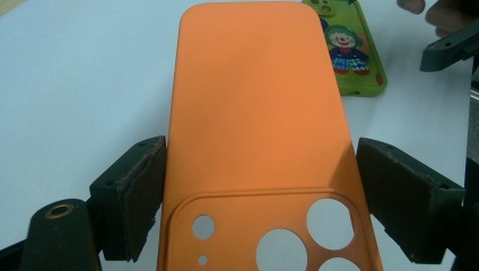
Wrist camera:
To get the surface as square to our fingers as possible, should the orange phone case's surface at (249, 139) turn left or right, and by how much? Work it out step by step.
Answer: Normal (right, down, forward): [-0.01, -0.43, -0.90]
Fingers: [0.00, -0.30, 0.95]
Result: Turn it 1 degree right
